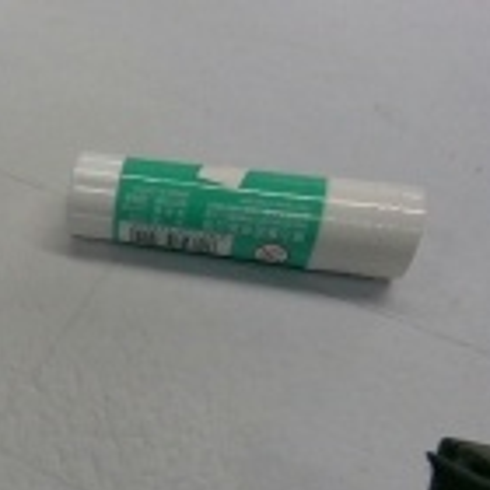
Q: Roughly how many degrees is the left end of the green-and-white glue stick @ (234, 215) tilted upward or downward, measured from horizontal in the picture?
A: 7° up.
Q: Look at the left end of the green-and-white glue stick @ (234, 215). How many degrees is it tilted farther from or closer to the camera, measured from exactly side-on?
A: 1° closer.
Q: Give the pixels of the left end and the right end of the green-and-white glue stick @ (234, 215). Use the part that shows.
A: (67, 194) and (421, 238)
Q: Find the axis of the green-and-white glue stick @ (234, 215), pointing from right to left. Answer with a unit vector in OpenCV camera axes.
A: [-0.98, -0.17, -0.04]
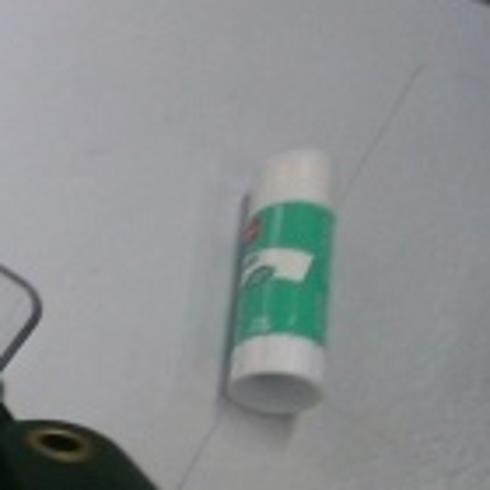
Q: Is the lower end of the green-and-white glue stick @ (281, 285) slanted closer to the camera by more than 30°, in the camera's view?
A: Yes.
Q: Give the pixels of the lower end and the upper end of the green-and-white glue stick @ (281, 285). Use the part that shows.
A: (269, 411) and (293, 151)
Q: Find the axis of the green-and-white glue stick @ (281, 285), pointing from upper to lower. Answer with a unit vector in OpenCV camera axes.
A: [-0.04, 0.76, -0.65]
